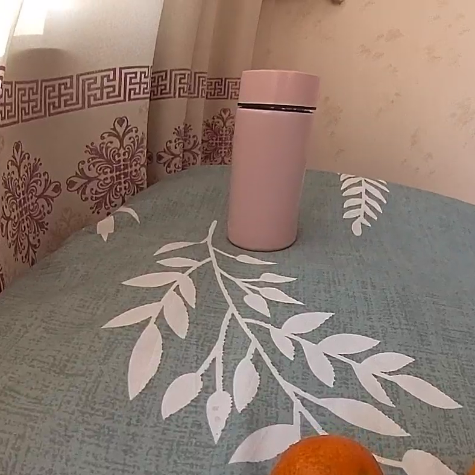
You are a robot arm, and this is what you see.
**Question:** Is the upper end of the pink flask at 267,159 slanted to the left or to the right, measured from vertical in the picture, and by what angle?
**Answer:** to the right by 7 deg

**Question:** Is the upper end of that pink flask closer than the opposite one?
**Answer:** yes

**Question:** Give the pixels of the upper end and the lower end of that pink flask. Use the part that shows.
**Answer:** 281,69 and 258,251

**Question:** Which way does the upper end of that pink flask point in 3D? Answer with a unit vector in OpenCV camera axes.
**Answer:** (0.03, -0.91, -0.41)

